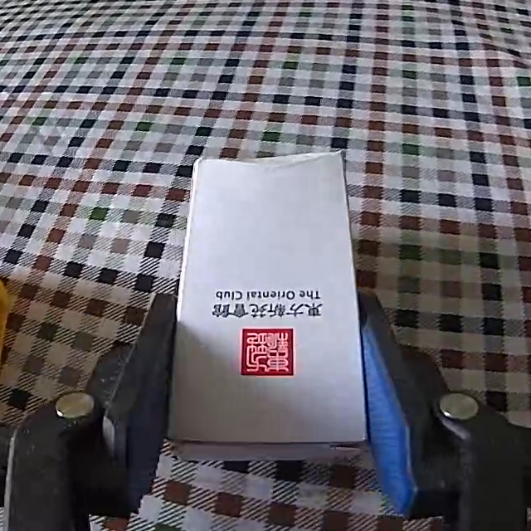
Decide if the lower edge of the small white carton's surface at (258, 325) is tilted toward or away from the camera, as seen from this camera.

Toward the camera

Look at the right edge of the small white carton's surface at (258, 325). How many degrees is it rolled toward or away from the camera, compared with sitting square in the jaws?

4° toward the camera

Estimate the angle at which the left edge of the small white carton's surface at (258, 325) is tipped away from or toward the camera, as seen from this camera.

4° away from the camera

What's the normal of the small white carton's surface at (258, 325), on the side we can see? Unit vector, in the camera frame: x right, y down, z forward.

[-0.06, -0.46, -0.89]

